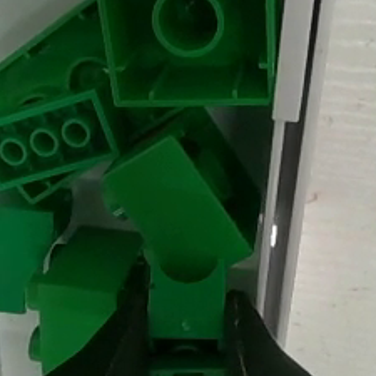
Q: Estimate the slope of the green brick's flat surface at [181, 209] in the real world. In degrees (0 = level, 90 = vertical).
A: 3 degrees.
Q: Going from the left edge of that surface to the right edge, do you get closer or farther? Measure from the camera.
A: Closer.
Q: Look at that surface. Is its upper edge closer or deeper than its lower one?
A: Closer.
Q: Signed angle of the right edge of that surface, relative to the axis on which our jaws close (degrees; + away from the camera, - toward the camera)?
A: -7
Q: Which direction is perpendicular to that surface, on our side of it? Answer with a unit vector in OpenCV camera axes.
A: [-0.16, 0.37, -0.92]
